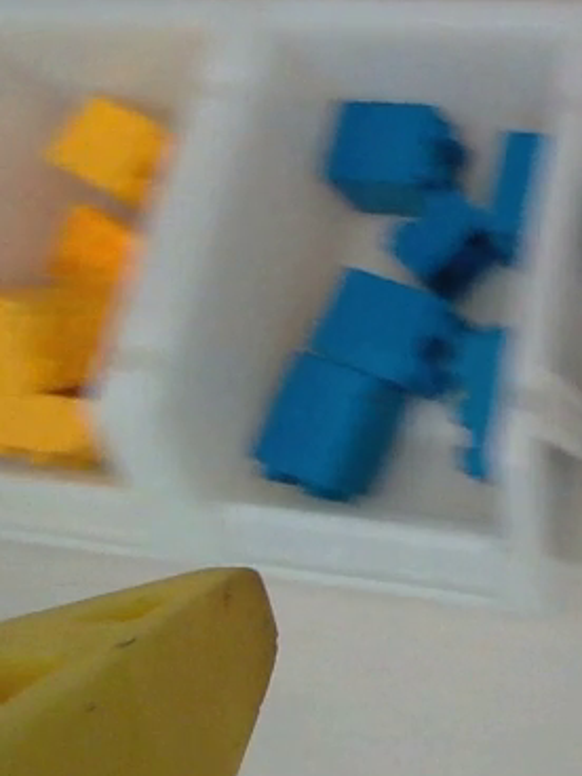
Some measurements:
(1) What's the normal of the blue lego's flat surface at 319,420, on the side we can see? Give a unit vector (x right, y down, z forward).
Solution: x=-0.49, y=-0.21, z=-0.84
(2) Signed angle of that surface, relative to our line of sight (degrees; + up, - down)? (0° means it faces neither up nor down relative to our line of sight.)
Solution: 12
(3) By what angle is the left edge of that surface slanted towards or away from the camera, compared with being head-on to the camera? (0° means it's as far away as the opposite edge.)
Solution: Away from the camera by 28 deg.
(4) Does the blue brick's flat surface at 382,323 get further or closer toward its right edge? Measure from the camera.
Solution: Closer.
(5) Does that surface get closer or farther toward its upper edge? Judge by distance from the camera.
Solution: Farther.
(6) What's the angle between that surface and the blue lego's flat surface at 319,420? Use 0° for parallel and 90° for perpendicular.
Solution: 1 deg.
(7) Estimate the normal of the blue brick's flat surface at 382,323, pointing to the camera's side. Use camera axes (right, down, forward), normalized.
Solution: x=-0.50, y=-0.21, z=-0.84
